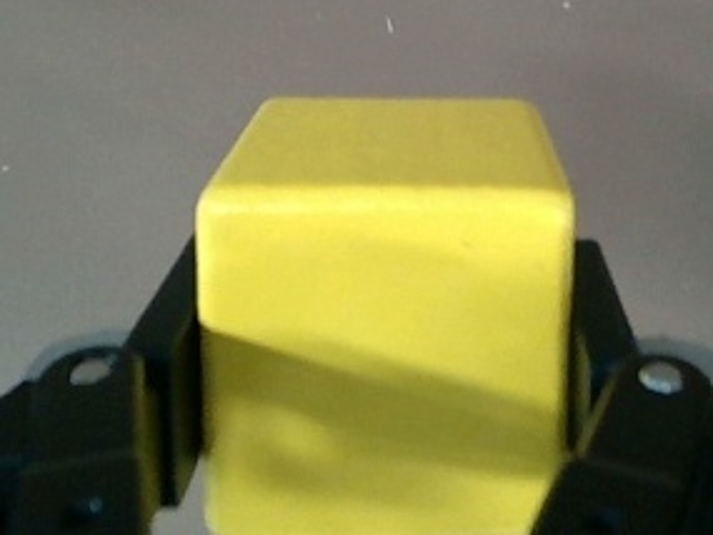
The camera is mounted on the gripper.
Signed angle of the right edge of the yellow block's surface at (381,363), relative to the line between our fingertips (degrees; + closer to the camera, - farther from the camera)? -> -2
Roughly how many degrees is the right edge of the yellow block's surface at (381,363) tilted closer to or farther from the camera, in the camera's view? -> 2 deg closer to the camera.
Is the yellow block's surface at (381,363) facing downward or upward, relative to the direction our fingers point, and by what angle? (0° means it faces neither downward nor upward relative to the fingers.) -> 2 deg upward.
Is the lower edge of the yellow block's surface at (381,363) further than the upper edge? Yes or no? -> Yes.
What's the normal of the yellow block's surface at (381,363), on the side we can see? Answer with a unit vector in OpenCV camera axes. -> (-0.06, 0.40, -0.92)
